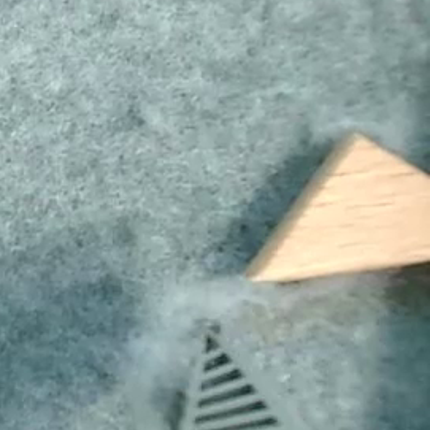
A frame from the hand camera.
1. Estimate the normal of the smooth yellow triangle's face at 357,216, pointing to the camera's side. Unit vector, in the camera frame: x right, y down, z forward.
[0.15, -0.15, -0.98]
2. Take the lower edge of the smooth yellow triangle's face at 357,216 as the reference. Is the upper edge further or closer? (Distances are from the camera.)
further
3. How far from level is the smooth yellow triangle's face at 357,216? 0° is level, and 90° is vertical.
4°
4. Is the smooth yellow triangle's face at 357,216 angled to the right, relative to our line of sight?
yes
